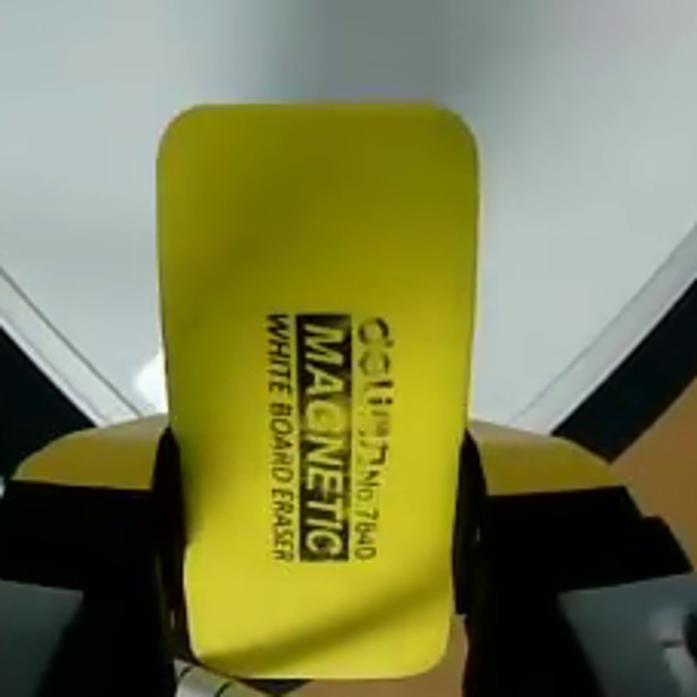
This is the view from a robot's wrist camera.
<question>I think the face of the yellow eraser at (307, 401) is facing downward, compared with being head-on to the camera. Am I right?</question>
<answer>yes</answer>
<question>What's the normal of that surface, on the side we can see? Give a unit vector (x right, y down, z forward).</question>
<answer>x=0.04, y=0.26, z=-0.96</answer>
